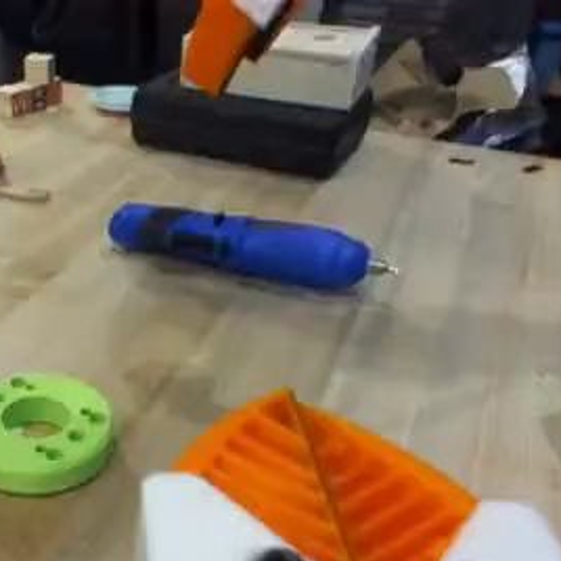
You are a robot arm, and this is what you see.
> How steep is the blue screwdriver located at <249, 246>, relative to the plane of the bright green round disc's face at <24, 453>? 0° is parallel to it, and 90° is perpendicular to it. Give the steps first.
Ends: left <110, 220>; right <396, 274>
Axis, right to left (right, down, forward): (-0.96, -0.21, 0.16)
Other normal: (0.13, -0.87, -0.47)
Result: 1°
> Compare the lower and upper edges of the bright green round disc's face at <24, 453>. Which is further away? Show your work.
Normal (right, down, forward): (0.13, -0.87, -0.47)
Result: Upper
